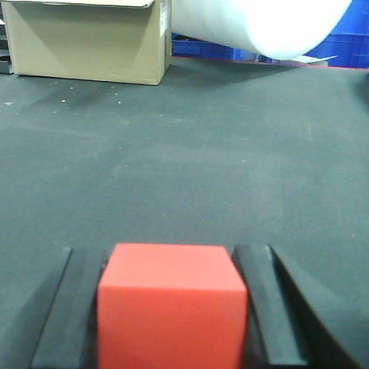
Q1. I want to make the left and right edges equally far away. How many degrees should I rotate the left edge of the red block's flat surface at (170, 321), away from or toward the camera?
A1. Turn it 3° away from the camera

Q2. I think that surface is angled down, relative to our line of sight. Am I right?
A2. Yes

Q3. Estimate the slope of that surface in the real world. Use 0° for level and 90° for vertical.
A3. 72°

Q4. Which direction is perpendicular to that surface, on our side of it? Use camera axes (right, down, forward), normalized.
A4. [0.08, 0.23, -0.97]

